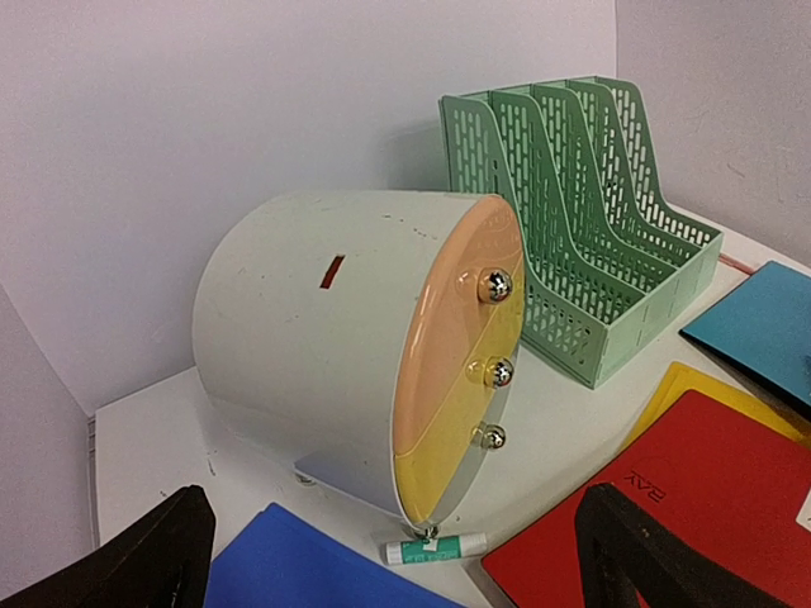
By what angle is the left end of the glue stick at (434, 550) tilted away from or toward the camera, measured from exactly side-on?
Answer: 2 degrees away from the camera.
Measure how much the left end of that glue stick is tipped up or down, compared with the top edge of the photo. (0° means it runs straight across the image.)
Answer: 7 degrees down.
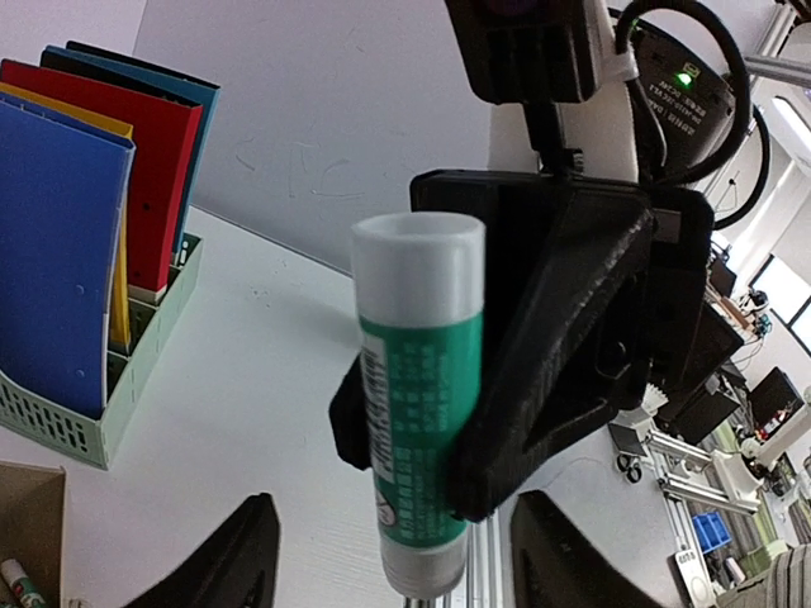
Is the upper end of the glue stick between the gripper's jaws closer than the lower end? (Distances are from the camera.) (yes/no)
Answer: Yes.
